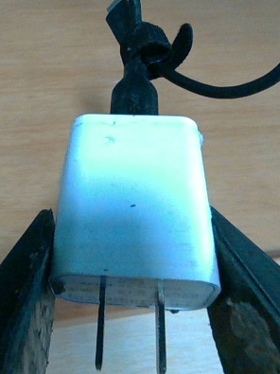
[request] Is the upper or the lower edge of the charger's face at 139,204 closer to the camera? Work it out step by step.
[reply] Normal (right, down, forward): (0.07, -0.60, -0.80)
Result: lower
